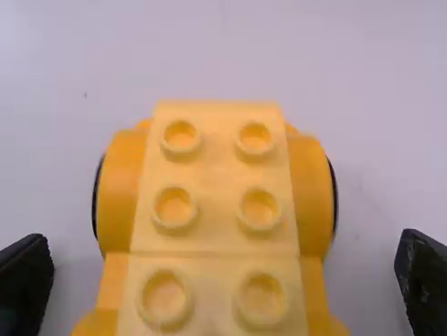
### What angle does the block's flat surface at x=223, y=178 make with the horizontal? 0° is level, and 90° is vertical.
2°.

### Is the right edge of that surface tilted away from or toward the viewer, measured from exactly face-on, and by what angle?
2° away from the viewer.

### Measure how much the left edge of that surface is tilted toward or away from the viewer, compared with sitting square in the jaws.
2° toward the viewer.

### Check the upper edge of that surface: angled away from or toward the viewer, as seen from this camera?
Away from the viewer.

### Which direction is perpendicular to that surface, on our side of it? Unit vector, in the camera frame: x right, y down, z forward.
x=0.04, y=-0.48, z=-0.88

